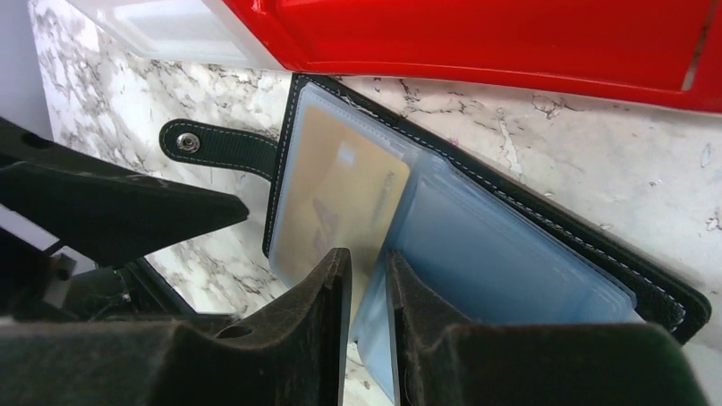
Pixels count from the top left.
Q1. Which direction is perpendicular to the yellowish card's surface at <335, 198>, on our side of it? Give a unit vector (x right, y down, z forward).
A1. [-0.67, 0.19, -0.71]

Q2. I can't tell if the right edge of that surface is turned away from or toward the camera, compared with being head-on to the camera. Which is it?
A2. toward

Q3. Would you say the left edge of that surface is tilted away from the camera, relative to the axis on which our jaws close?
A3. yes

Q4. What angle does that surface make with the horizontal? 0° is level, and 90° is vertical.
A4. 1 degree

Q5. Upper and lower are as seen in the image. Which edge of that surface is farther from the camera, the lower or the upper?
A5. lower

